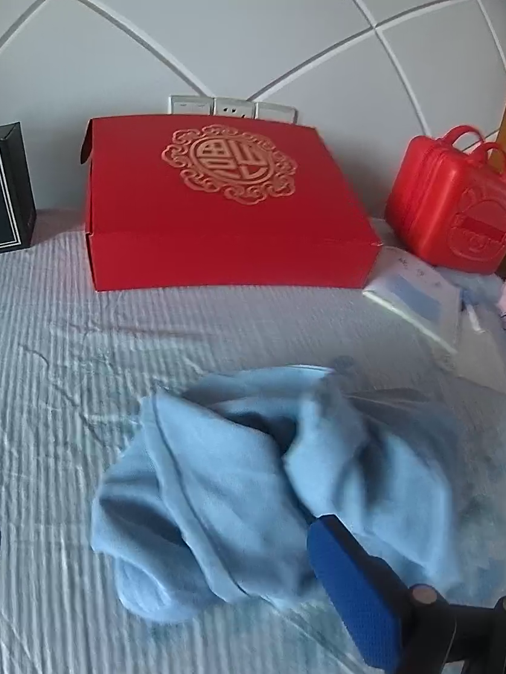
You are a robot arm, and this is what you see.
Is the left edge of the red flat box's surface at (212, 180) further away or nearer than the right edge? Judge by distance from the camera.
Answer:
Nearer
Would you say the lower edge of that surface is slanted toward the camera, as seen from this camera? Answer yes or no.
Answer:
Yes
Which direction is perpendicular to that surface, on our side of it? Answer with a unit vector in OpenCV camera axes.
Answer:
[0.29, -0.42, -0.86]
